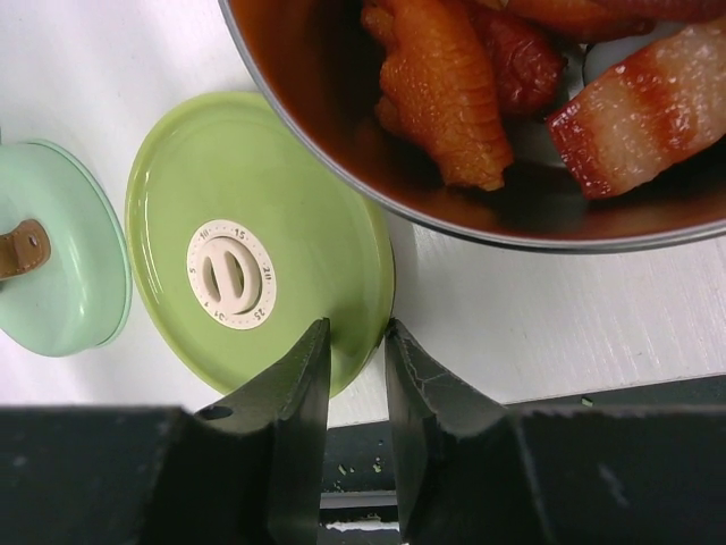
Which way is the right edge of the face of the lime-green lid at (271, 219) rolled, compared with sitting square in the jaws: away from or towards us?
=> towards
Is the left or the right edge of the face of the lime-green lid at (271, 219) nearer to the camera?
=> right
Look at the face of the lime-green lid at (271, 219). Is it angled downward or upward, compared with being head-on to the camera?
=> down
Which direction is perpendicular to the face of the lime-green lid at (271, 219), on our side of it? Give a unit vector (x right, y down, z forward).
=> x=-0.42, y=0.30, z=-0.86
